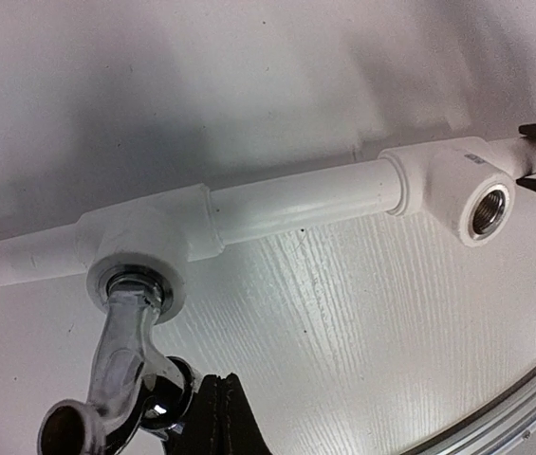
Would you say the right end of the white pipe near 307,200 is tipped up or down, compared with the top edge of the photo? up
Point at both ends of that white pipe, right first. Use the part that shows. 399,179 and 215,221
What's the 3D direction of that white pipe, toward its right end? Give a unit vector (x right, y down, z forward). x=0.97, y=-0.22, z=0.07
